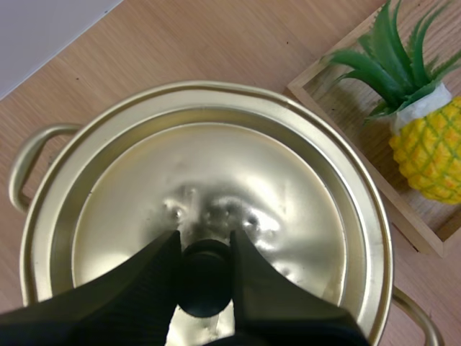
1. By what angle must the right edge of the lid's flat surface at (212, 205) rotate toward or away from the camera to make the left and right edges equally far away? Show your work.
Normal (right, down, forward): (0.00, -0.01, -1.00)
Result: Turn it 4° away from the camera
